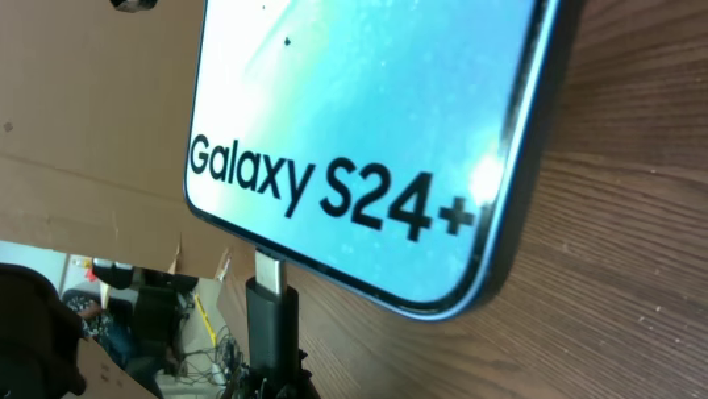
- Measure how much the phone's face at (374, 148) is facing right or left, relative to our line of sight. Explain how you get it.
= Normal (right, down, forward): x=-0.61, y=-0.09, z=-0.79
Result: 36 deg left
